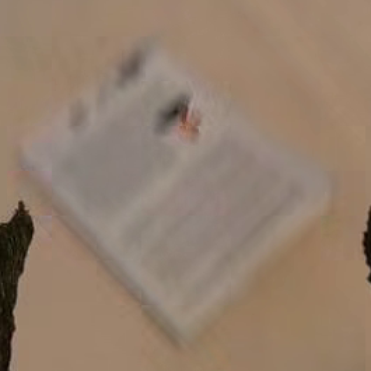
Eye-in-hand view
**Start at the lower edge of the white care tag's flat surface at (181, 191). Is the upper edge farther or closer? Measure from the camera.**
farther

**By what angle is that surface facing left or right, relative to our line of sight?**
left by 4°

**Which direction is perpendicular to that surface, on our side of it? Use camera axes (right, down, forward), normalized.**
[-0.06, -0.43, -0.90]

